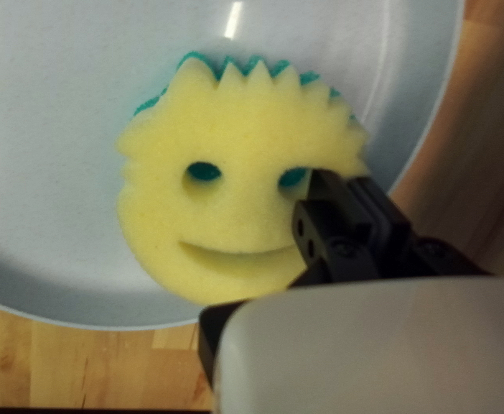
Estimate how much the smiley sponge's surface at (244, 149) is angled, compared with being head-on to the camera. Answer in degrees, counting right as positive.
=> 8
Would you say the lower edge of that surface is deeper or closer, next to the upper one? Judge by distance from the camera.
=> deeper
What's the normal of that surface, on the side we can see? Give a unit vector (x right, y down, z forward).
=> (0.14, 0.39, -0.91)
